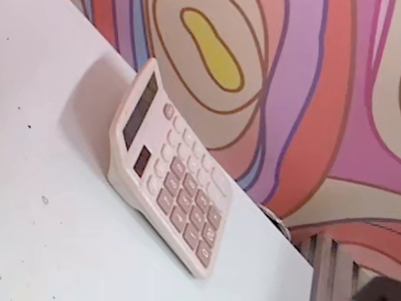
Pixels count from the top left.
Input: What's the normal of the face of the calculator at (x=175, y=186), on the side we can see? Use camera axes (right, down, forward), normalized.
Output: [0.81, -0.35, -0.47]
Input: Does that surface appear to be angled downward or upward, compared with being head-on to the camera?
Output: up
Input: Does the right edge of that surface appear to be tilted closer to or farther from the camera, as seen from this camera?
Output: farther
